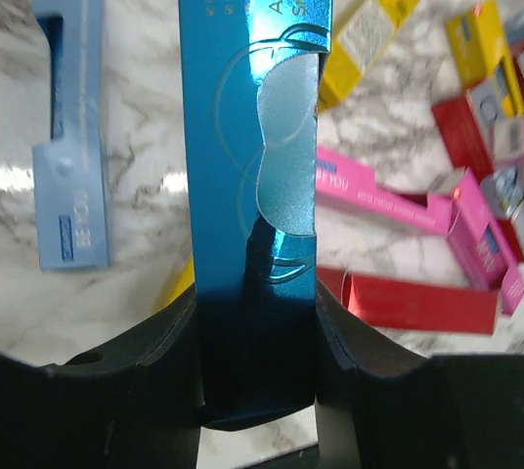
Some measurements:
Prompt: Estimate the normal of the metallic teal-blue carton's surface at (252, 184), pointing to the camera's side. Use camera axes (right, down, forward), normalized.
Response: [0.14, 0.16, -0.98]

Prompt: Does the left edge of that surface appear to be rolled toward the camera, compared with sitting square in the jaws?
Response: Yes

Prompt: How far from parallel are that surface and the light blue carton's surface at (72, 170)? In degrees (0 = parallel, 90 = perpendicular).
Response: 15 degrees

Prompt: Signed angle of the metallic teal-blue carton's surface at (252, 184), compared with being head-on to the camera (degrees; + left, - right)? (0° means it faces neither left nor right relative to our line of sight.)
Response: -6

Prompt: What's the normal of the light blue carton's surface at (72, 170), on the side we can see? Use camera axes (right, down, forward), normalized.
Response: [0.36, 0.03, -0.93]

